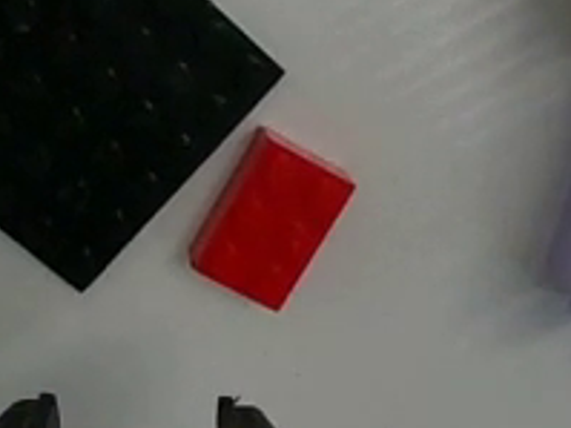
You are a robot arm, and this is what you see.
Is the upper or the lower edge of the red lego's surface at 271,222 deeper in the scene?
Lower.

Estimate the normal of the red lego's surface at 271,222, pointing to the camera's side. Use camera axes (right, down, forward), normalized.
(0.13, 0.33, -0.94)

